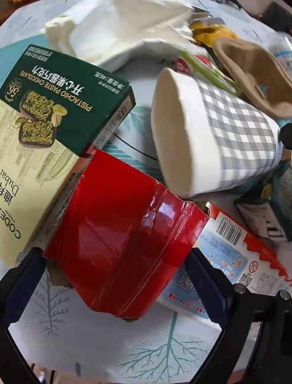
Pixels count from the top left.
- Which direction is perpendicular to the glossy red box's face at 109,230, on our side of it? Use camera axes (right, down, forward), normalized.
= (-0.23, -0.07, -0.97)
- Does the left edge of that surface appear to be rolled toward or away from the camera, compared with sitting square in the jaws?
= Away from the camera
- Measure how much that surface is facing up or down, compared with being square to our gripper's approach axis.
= 17 degrees up
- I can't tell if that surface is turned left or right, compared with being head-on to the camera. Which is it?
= Left
